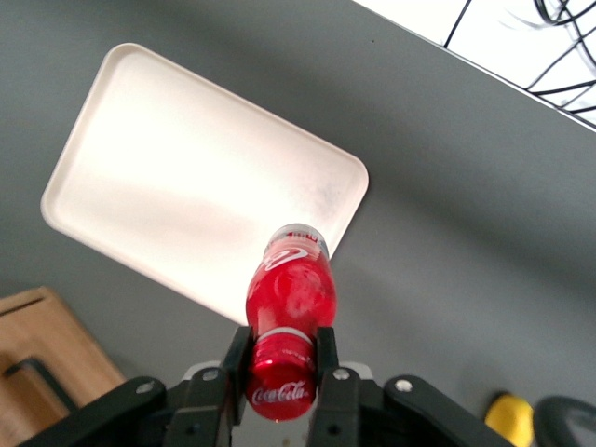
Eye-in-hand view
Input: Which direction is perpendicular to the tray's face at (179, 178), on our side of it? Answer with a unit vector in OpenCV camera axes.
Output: x=-0.03, y=0.08, z=-1.00
